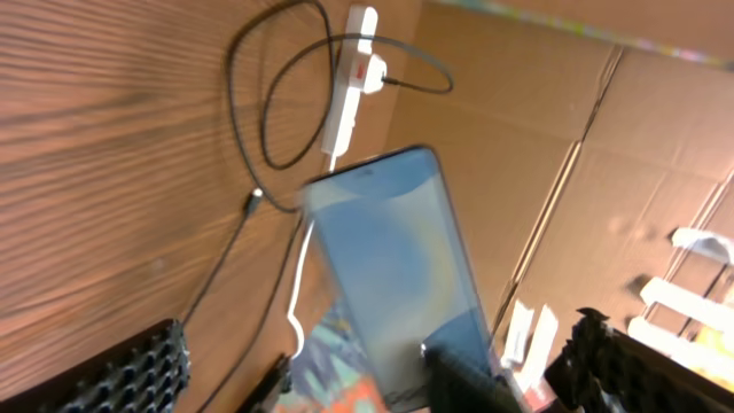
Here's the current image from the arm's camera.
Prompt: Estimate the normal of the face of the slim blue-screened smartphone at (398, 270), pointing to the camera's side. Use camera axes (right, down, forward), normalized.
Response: x=0.05, y=0.21, z=-0.98

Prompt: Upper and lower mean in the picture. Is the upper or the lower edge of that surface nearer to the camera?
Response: The upper edge

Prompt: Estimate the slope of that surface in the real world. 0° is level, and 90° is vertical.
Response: 72°

